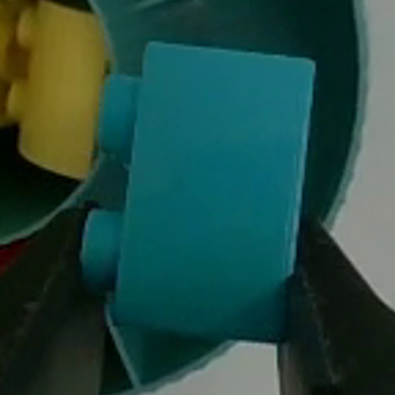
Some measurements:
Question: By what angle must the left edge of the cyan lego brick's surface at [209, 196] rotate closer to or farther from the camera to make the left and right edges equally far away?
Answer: turn it 3° closer to the camera

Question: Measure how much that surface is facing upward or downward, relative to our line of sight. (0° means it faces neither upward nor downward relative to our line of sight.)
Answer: 0°

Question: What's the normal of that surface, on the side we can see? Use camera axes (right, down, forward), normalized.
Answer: (-0.07, 0.00, -1.00)

